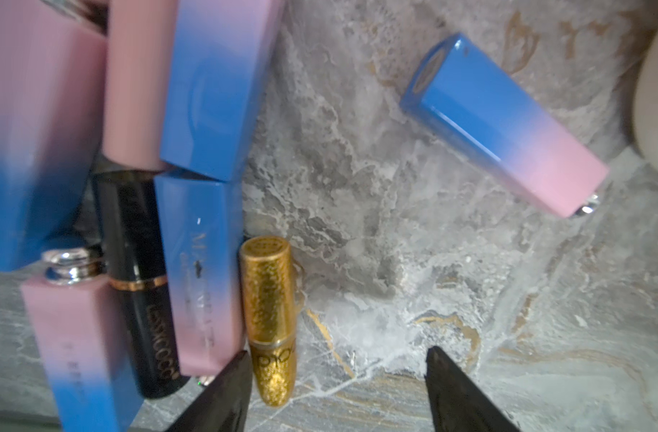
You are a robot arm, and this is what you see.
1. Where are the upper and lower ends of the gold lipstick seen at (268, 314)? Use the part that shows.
(256, 237) and (282, 406)
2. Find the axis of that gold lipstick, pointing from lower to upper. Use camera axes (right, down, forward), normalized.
[-0.06, -0.95, -0.30]
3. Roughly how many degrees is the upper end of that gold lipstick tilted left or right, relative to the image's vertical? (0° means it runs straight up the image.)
9 degrees left
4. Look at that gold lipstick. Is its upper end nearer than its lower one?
yes
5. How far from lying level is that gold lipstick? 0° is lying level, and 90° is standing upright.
2 degrees
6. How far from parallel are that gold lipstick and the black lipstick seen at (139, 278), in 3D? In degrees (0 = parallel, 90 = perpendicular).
6 degrees
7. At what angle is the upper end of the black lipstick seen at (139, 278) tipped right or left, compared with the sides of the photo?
12 degrees left
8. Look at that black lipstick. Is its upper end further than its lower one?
no
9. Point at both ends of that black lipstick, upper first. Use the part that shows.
(114, 162) and (165, 397)
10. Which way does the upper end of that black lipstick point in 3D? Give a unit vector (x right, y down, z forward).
[0.05, -0.95, -0.30]
